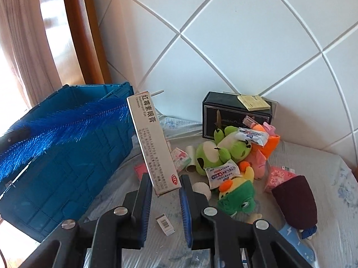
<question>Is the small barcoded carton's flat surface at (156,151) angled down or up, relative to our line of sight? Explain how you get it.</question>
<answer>Normal (right, down, forward): [0.13, -0.31, -0.94]
Result: Up</answer>
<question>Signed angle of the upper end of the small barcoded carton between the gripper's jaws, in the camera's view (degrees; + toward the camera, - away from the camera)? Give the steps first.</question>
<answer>Ends: upper (138,93); lower (168,192)
Axis, lower to upper (right, down, forward): [-0.32, -0.91, 0.25]
Result: -16</answer>
